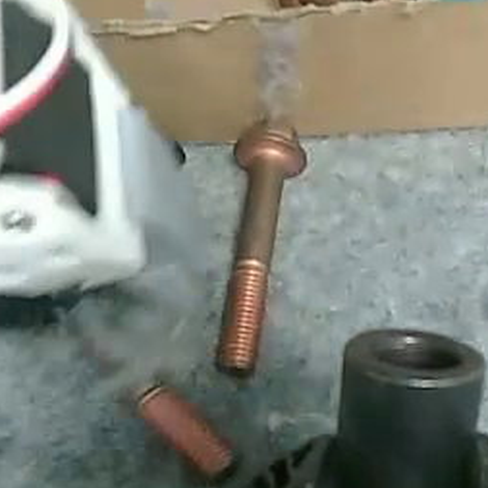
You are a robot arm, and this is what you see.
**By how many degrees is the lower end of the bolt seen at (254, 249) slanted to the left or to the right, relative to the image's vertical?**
9 degrees left

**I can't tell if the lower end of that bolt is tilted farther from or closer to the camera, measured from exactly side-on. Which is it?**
Closer

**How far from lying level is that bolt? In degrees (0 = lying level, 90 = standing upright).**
4 degrees

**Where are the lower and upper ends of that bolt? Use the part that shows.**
(233, 374) and (274, 123)

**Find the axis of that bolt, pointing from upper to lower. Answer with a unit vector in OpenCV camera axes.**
[-0.15, 0.86, -0.49]

